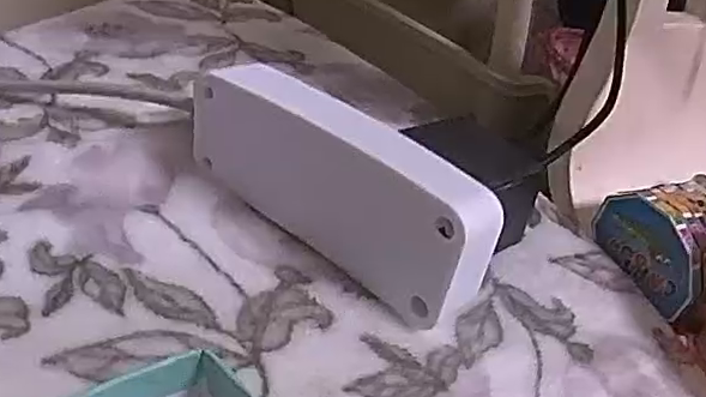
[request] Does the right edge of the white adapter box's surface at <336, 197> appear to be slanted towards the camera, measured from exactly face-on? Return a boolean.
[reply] True
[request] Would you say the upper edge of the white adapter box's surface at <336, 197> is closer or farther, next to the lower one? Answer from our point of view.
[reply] Closer.
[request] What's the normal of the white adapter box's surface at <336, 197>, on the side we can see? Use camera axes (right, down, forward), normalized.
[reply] [-0.59, 0.25, -0.77]
